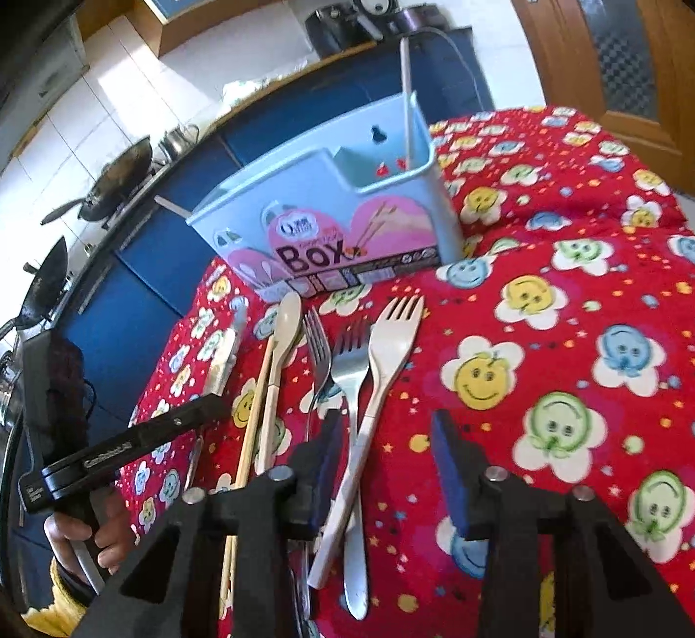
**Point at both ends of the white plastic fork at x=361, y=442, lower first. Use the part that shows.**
x=317, y=589 and x=405, y=291

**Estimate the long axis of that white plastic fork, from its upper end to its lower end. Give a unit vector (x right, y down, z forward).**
(-0.31, 0.80, -0.50)

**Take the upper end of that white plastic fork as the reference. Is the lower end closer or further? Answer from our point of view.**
Closer

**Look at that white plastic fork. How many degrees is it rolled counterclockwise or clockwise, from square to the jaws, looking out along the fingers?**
20° clockwise

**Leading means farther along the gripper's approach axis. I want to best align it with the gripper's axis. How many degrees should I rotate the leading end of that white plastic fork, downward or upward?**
Turn it 46° downward

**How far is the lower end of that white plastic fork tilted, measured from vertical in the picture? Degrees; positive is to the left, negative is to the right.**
16

